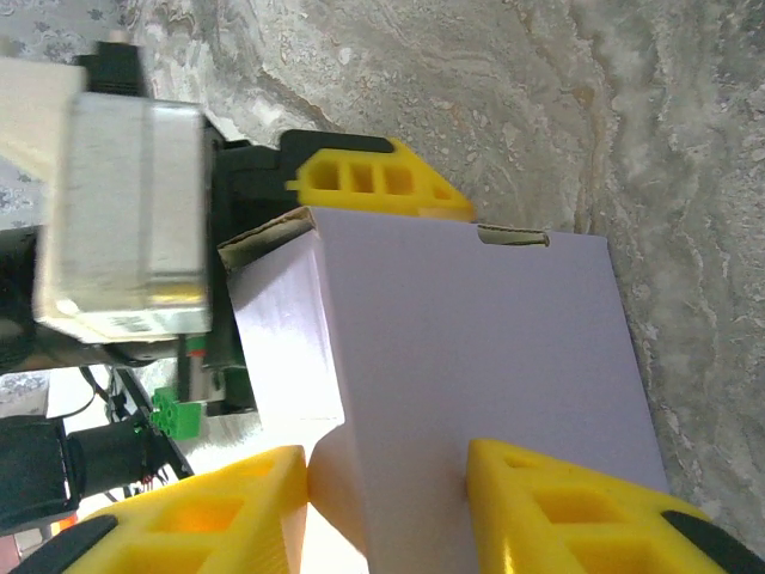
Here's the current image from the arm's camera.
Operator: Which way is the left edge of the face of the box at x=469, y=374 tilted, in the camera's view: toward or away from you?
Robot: Toward me.
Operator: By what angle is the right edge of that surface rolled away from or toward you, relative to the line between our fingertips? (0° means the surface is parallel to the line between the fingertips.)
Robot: 42 degrees away from me.
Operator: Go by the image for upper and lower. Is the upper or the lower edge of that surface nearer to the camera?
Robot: The lower edge.
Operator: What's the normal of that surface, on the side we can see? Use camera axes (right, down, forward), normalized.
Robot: x=0.65, y=-0.24, z=-0.72
